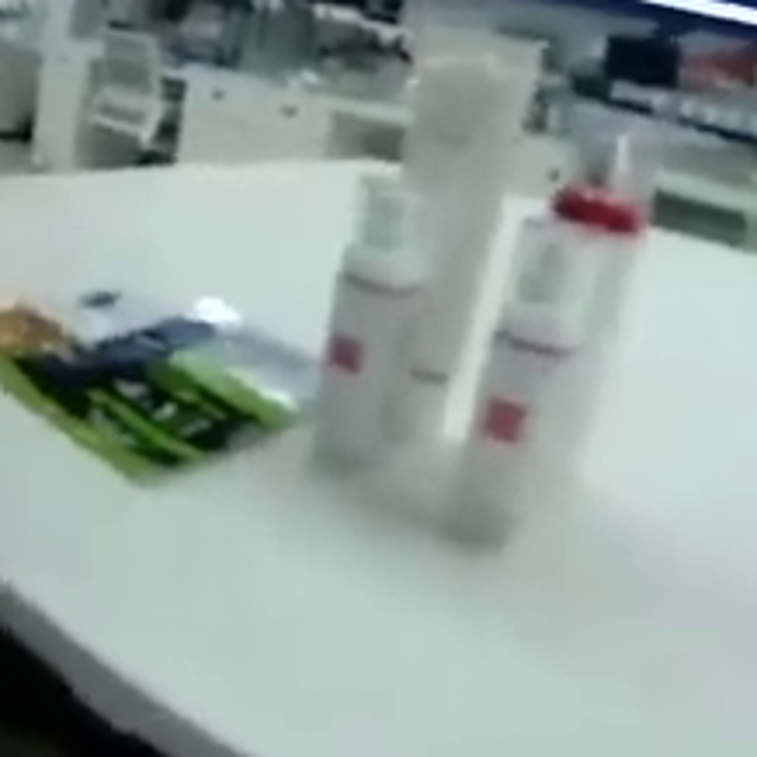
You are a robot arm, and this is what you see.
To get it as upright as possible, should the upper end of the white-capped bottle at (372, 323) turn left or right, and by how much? 0°
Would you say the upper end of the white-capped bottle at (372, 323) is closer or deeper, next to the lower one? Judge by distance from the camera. closer
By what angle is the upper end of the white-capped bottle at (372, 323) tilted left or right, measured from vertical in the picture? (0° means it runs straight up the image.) right by 10°
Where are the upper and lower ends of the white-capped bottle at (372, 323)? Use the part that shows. (398, 176) and (345, 469)
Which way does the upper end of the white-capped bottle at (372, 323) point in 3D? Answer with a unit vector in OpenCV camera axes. [0.17, -0.92, -0.35]
